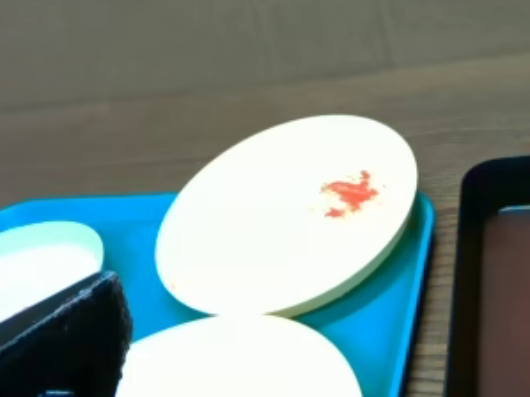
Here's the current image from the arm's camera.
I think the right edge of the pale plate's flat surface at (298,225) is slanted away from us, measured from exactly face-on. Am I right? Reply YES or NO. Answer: NO
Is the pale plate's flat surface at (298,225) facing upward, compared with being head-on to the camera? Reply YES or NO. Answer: YES
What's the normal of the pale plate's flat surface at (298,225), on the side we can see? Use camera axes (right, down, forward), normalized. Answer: [-0.37, -0.71, -0.60]
